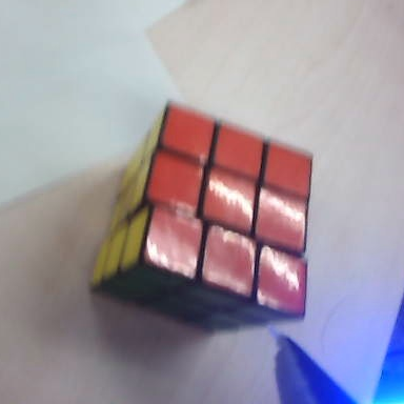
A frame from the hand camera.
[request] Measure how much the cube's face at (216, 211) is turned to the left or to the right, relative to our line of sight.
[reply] 27 degrees to the right
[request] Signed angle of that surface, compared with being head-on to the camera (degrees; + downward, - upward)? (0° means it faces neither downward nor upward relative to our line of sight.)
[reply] -18
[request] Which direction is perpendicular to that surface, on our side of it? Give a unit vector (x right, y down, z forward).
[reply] [0.41, -0.29, -0.86]
